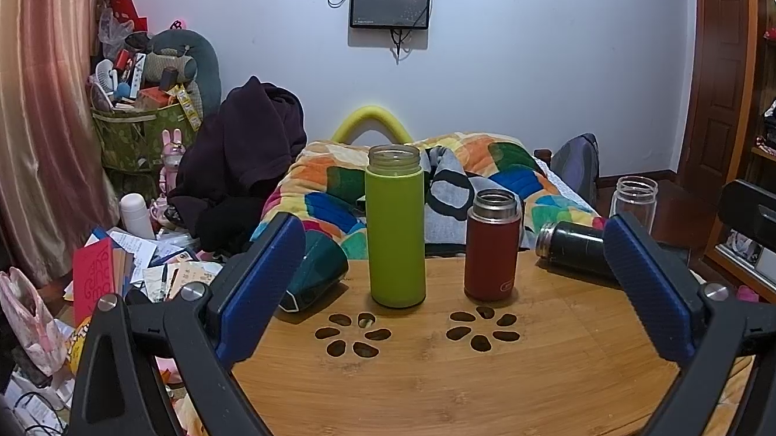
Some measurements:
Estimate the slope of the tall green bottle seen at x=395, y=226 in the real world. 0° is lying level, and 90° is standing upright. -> 89°
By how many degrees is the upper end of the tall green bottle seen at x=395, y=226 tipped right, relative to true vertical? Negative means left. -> 1
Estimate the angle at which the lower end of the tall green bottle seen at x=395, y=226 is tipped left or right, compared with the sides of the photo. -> Right by 1°
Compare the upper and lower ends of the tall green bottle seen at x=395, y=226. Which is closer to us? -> The upper end
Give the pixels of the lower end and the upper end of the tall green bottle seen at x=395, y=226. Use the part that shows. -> x=397, y=308 and x=395, y=144
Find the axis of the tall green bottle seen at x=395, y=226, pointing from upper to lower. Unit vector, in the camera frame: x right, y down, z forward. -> x=0.00, y=0.92, z=0.40
